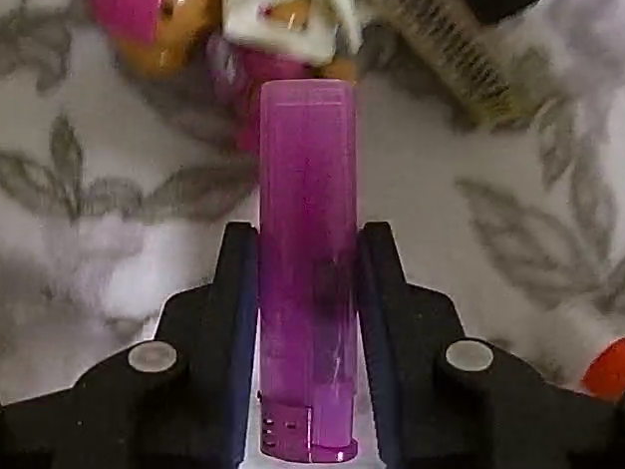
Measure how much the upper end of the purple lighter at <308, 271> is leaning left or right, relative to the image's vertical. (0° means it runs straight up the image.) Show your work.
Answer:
Ends: upper <309, 79>; lower <307, 462>
Result: 0 deg
